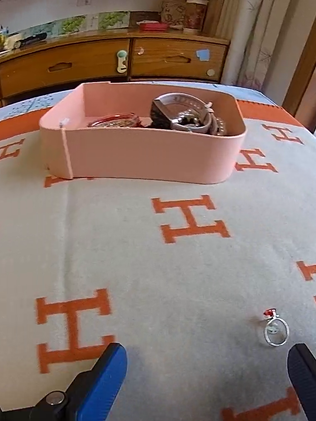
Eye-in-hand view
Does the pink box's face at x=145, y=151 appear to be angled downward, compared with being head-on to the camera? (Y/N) Y
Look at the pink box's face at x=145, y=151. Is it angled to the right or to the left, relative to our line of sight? left
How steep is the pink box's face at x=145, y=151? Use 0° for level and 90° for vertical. 89°
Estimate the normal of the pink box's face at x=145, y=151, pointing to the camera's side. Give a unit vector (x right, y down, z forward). (-0.08, 0.70, -0.71)
